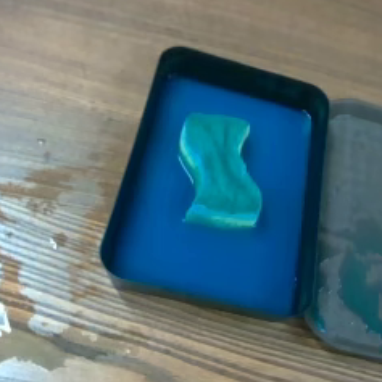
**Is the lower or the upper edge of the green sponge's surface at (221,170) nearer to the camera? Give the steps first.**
Normal (right, down, forward): [0.12, -0.49, -0.86]
Result: The lower edge.

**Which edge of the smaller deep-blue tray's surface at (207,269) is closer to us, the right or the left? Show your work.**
Normal (right, down, forward): [0.14, -0.50, -0.86]
Result: The left edge.

